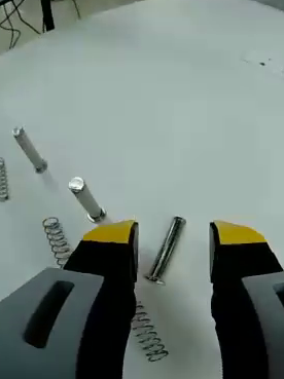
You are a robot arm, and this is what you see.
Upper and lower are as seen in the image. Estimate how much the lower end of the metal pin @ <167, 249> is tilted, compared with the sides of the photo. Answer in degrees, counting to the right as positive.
-23
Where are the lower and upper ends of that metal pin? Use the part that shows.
<152, 281> and <180, 217>
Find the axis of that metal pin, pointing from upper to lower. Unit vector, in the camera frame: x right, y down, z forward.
[-0.42, 0.85, -0.31]
